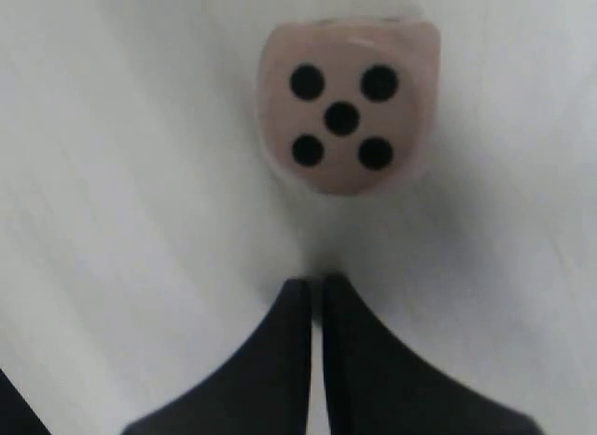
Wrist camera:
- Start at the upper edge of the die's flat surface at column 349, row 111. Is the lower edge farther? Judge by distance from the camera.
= yes
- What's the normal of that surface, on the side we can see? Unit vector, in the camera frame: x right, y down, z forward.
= x=-0.22, y=0.37, z=-0.90
